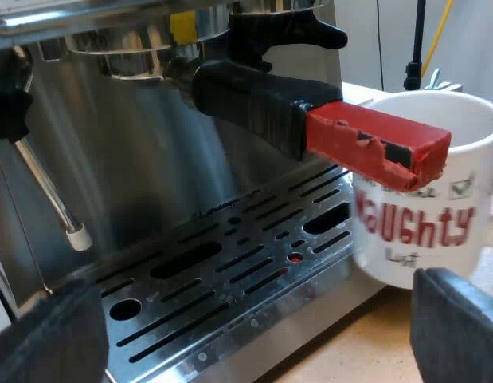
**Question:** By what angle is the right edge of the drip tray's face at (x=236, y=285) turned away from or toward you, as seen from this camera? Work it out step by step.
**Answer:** Normal (right, down, forward): [-0.06, -0.87, -0.48]
Result: 7 degrees toward

